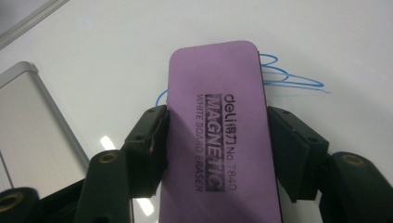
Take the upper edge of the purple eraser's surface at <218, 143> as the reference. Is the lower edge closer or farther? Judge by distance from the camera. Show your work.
Normal (right, down, forward): (-0.15, -0.33, -0.93)
Result: Closer
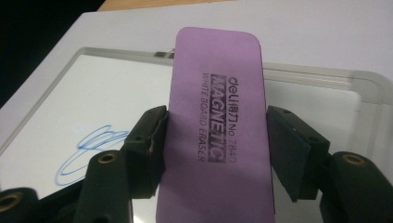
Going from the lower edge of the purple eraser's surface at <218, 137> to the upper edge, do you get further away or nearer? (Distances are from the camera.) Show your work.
Normal (right, down, forward): (0.00, -0.36, -0.93)
Result: Further away
